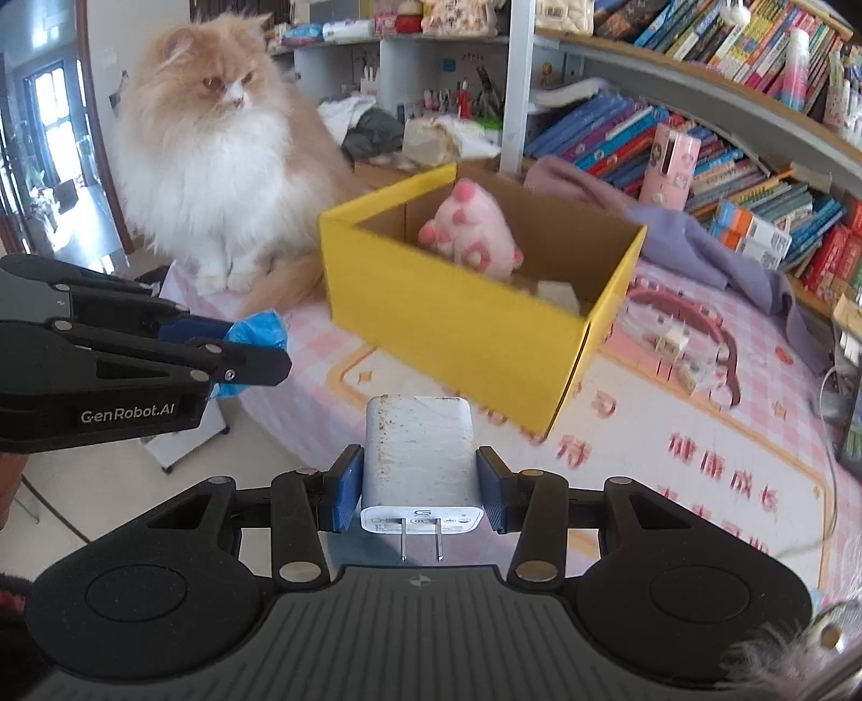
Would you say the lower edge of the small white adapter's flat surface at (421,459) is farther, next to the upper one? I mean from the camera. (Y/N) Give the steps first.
Normal (right, down, forward): x=0.10, y=-0.70, z=-0.71
Result: N

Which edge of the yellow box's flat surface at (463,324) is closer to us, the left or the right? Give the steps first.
Normal (right, down, forward): x=-0.59, y=0.53, z=-0.61
Result: The right edge

